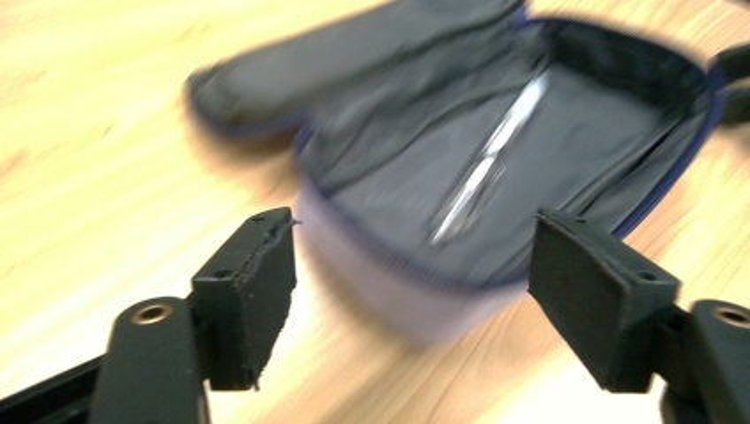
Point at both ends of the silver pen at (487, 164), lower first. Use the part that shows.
(437, 248) and (543, 70)

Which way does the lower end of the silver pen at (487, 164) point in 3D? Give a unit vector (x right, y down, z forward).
x=-0.53, y=0.72, z=-0.45

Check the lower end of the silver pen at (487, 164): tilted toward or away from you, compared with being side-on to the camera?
Toward me

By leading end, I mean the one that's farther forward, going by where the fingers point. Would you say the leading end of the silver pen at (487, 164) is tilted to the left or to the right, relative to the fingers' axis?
To the right

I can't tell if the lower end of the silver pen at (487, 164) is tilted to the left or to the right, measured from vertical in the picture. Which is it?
To the left

